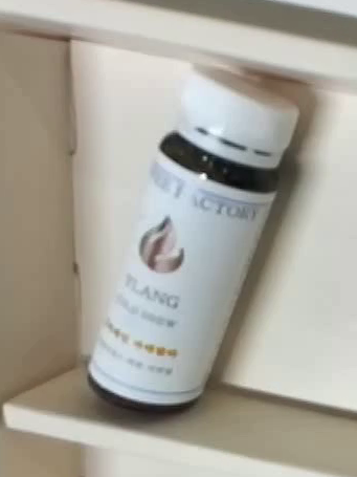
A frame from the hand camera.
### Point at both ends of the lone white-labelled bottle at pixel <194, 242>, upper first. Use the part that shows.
<246, 77> and <141, 408>

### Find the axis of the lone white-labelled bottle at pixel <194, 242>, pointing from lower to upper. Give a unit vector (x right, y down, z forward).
[0.28, -0.92, -0.27]

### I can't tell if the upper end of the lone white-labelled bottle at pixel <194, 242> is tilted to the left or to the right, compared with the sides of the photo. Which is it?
Right.

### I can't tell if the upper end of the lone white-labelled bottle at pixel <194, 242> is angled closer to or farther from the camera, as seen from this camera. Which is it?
Closer.

